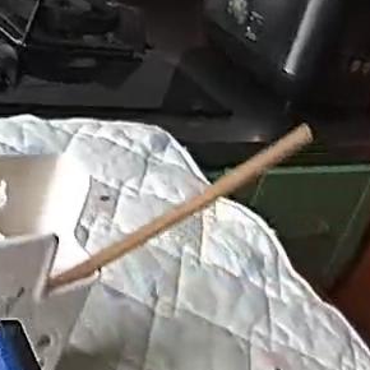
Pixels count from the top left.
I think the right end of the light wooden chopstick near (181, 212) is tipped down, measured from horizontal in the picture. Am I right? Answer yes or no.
no
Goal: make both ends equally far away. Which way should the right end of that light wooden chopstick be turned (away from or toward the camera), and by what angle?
turn it 10° away from the camera
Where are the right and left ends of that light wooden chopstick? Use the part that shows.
(311, 130) and (46, 290)
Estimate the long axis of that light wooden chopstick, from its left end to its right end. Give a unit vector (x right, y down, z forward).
x=0.85, y=-0.50, z=-0.14
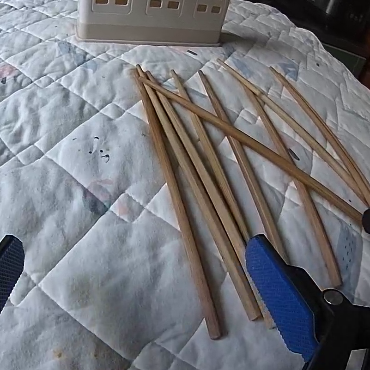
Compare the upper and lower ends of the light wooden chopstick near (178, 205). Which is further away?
upper
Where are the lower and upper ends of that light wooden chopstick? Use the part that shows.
(216, 339) and (136, 71)
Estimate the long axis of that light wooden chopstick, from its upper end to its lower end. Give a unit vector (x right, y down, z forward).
x=0.27, y=0.80, z=-0.54
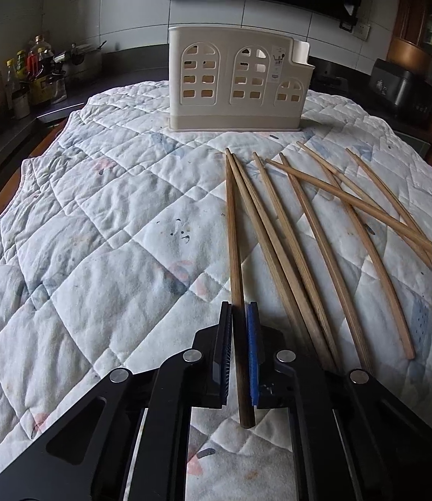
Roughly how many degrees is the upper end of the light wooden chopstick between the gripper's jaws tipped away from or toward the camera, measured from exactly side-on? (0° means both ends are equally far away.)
41° away
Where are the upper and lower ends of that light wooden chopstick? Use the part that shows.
(228, 158) and (247, 428)
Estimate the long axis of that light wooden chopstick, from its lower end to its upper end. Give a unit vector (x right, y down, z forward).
x=0.00, y=-0.78, z=0.63
